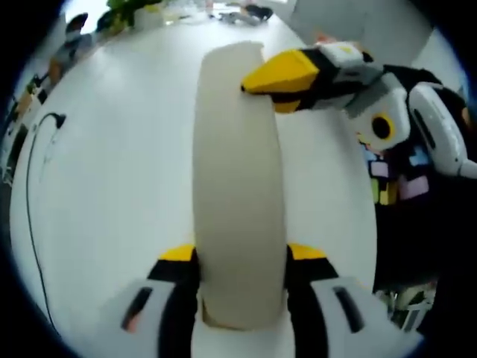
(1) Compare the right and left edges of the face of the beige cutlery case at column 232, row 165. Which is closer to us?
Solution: right
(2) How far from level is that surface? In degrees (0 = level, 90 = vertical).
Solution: 24°
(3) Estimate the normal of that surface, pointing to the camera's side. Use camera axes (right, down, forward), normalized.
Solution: x=-0.17, y=-0.05, z=-0.98
